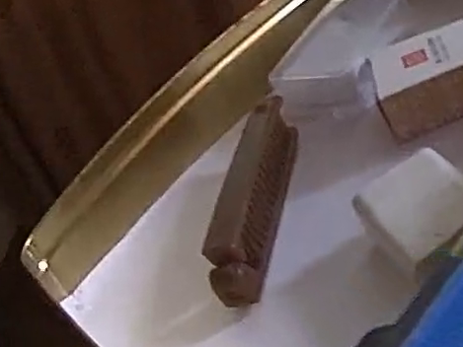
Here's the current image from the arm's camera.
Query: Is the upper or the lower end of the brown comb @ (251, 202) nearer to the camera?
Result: lower
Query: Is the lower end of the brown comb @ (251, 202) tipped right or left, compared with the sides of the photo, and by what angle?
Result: left by 14°
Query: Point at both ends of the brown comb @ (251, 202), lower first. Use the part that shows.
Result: (230, 307) and (280, 99)
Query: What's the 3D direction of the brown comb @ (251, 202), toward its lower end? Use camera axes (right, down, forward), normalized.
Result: [-0.25, 0.67, -0.70]
